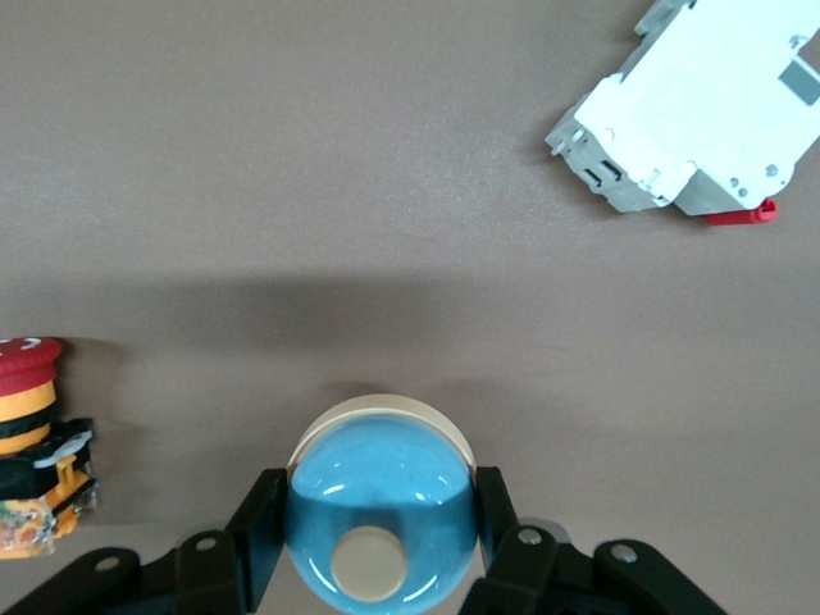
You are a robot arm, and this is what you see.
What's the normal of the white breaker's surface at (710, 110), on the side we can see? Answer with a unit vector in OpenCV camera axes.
[0.00, 0.13, -0.99]

